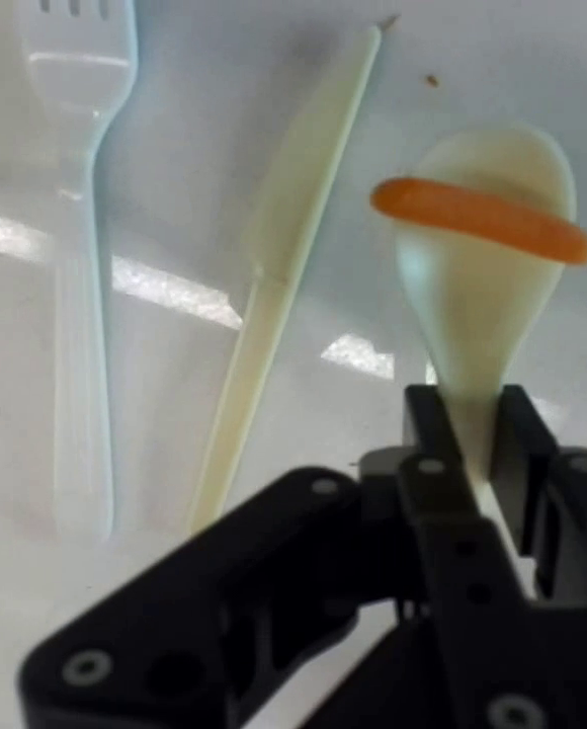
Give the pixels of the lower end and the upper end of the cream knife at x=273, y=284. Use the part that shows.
x=198, y=534 and x=351, y=18

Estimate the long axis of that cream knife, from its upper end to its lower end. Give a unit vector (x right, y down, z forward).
[-0.29, 0.90, 0.34]

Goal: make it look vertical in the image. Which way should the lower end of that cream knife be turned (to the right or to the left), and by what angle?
Turn it 17° right.

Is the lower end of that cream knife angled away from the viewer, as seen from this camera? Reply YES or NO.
YES

